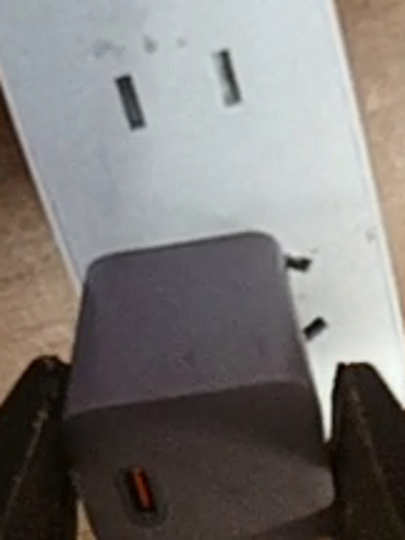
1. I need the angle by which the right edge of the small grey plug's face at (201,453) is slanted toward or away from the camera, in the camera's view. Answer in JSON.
{"direction": "away", "degrees": 2}
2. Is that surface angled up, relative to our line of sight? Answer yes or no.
No.
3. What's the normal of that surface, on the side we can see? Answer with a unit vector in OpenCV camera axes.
(0.03, 0.36, -0.93)
